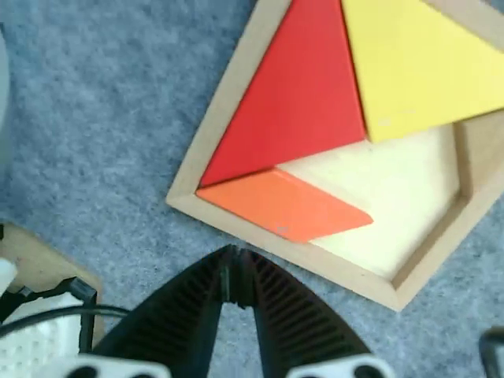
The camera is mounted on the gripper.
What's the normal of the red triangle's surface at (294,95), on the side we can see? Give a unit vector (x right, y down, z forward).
(-0.05, 0.37, -0.93)
